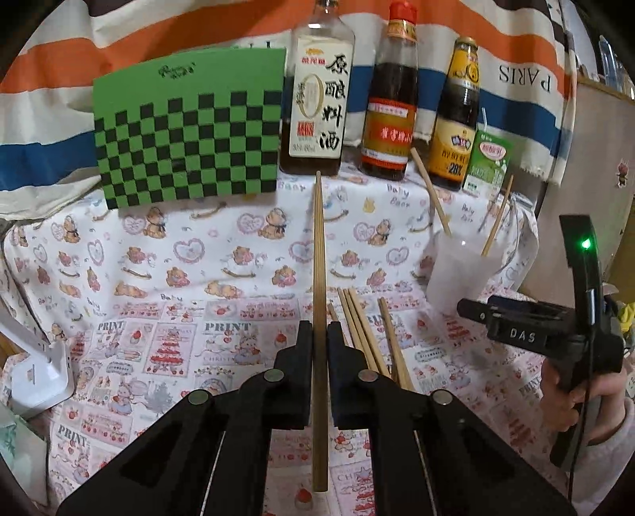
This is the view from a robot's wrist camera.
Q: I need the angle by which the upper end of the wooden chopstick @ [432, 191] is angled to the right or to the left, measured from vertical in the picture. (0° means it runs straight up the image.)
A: 24 deg to the left
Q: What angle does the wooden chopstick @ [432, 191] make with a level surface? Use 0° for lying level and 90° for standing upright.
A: 50 deg
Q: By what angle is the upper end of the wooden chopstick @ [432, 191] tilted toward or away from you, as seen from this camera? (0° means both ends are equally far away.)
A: 3 deg toward me
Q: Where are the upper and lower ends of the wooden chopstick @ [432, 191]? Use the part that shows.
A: [411, 148] and [449, 236]
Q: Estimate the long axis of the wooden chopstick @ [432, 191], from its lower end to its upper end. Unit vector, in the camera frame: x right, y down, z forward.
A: [-0.43, -0.90, -0.11]
